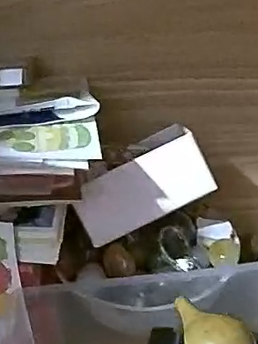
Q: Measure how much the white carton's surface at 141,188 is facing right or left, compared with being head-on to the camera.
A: 2° right
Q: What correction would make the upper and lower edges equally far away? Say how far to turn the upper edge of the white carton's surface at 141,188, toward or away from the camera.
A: Turn it 14° away from the camera
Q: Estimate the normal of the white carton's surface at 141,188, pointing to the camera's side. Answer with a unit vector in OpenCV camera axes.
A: x=0.01, y=0.22, z=-0.98
